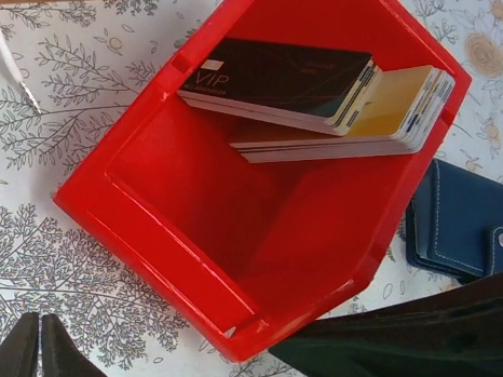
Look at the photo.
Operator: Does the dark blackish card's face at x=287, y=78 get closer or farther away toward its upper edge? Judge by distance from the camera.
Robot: farther away
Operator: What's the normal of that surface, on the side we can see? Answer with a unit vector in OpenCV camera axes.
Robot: (0.01, -0.59, -0.81)
